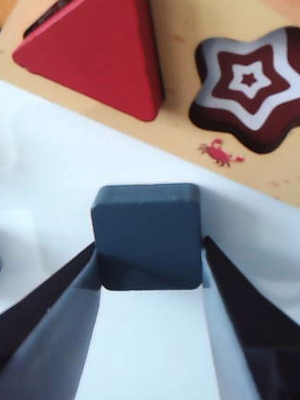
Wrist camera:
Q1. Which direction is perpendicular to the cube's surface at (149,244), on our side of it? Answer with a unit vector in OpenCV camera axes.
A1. x=-0.09, y=0.45, z=-0.89

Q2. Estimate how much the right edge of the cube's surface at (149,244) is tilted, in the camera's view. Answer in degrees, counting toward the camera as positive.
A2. 6

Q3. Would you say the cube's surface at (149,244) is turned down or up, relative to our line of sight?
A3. down

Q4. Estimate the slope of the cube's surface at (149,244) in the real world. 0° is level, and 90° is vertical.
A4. 4 degrees

